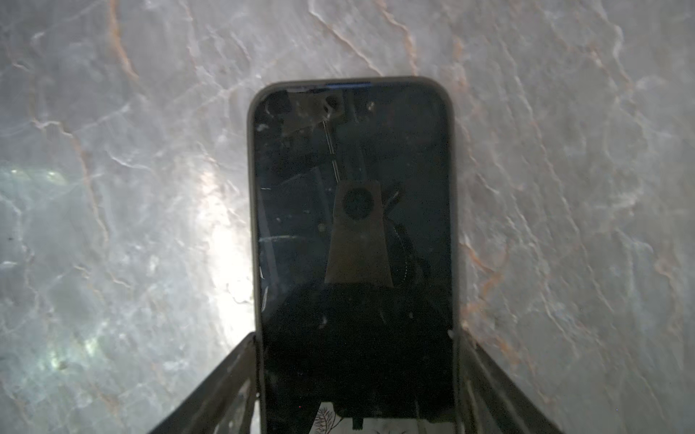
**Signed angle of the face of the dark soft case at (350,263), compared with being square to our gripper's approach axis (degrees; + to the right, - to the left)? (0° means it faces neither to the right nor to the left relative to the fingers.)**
1

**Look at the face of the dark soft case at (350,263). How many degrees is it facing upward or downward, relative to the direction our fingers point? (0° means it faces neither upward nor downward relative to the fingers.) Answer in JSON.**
{"direction": "up", "degrees": 26}

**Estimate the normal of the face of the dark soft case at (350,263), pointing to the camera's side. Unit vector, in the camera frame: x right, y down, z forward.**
[-0.01, 0.04, -1.00]

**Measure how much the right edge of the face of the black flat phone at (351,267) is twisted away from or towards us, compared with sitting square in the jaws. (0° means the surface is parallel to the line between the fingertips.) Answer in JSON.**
{"direction": "away", "degrees": 1}

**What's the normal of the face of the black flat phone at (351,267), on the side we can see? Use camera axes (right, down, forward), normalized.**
[-0.01, 0.04, -1.00]

